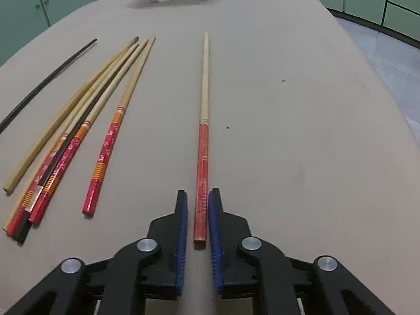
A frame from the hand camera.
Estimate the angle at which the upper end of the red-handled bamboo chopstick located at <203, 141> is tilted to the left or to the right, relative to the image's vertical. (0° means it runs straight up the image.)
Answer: 2 deg to the right.
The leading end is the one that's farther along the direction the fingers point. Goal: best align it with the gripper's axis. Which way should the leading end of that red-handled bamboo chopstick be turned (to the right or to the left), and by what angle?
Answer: Turn it 3 deg to the left.
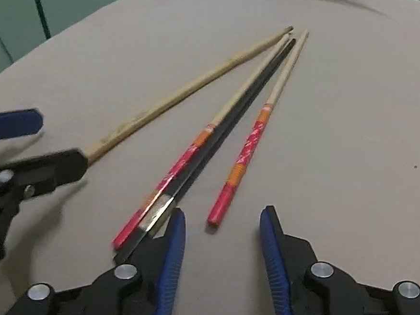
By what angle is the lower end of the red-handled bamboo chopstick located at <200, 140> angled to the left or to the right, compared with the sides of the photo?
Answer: 40 deg to the left.
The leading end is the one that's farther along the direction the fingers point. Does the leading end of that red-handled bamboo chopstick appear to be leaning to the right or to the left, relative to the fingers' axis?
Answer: To the right.
